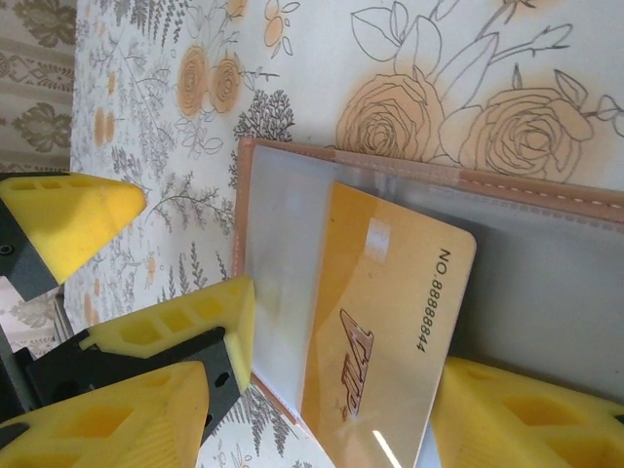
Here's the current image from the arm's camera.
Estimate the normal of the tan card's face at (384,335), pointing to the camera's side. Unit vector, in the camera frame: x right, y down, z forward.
x=-0.83, y=0.00, z=-0.57
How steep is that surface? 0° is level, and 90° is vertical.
7 deg.
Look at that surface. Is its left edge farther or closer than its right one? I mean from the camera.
Farther.
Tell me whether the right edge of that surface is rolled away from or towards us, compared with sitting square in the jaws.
Towards.
